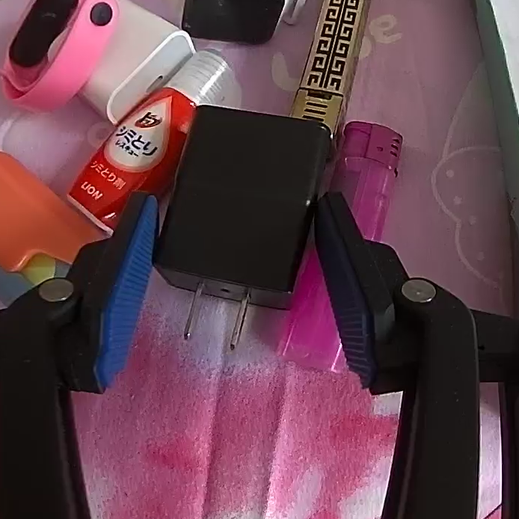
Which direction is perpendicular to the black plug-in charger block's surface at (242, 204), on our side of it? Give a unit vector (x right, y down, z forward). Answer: (-0.07, -0.12, -0.99)
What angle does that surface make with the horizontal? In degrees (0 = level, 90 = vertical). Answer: 4°
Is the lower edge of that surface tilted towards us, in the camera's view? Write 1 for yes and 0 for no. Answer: 1
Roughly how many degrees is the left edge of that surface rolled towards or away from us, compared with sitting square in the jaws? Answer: Away by 7°
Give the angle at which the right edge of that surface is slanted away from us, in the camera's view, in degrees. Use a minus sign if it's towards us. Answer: -6
